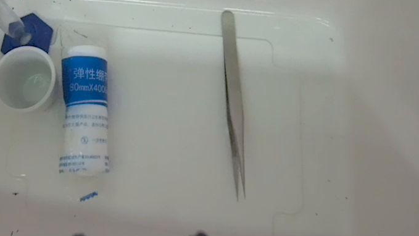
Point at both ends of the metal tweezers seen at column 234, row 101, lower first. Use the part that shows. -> column 241, row 199 and column 227, row 10
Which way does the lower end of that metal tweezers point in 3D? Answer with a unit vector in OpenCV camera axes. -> x=0.04, y=0.99, z=-0.15
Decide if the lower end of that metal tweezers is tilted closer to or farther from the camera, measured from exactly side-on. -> closer to the camera
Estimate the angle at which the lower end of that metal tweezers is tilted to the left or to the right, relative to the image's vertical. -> to the right by 4°
